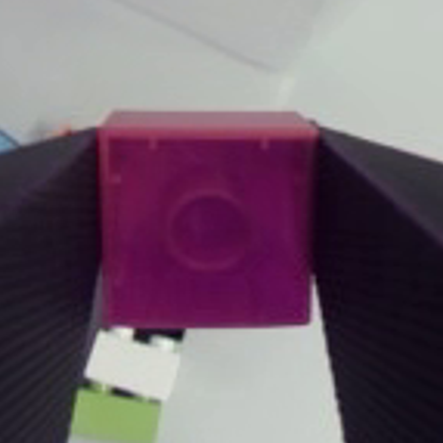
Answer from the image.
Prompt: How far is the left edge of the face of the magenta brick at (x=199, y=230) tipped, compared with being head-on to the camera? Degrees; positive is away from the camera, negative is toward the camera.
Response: -2

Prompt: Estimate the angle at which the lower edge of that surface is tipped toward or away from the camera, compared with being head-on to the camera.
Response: away from the camera by 24 deg

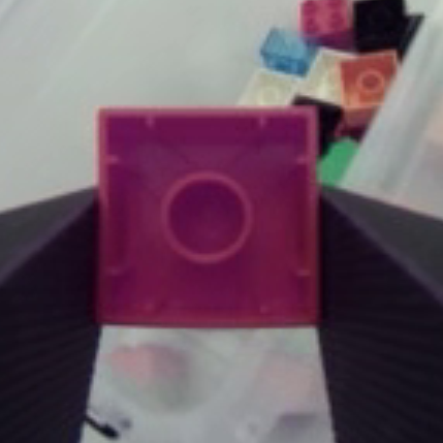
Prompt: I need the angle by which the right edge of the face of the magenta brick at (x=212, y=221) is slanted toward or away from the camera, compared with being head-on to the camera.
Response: toward the camera by 3 deg

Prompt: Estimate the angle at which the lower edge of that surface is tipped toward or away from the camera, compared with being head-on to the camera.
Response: 0 deg

